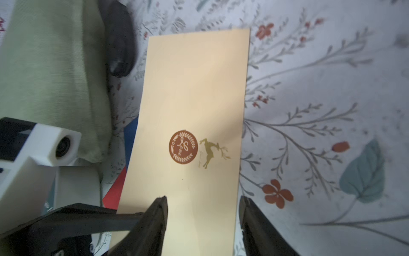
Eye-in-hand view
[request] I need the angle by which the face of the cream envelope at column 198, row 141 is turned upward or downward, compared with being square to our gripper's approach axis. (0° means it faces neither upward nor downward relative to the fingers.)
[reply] up by 34°
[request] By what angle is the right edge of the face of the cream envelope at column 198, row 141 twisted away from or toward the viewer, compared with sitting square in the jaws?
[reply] toward by 17°
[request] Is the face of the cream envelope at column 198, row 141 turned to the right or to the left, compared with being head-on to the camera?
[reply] left
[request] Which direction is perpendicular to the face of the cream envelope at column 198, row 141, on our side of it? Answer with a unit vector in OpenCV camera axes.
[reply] x=-0.28, y=-0.12, z=-0.95
